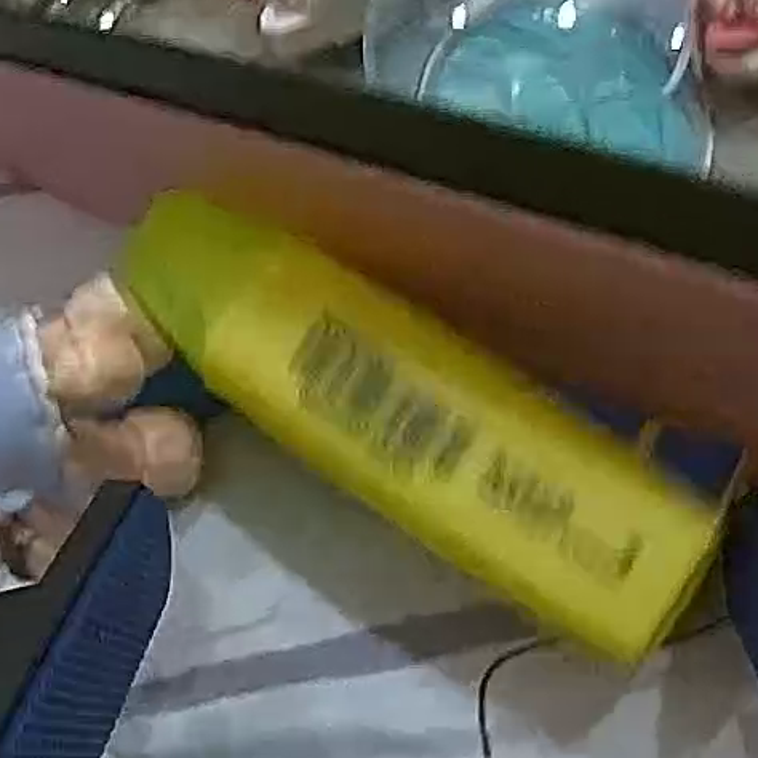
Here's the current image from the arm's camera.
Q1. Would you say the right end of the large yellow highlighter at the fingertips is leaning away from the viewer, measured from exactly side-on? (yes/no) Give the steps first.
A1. Ends: right column 683, row 610; left column 141, row 219
Axis, left to right (right, down, forward): [0.71, 0.51, -0.49]
Result: no

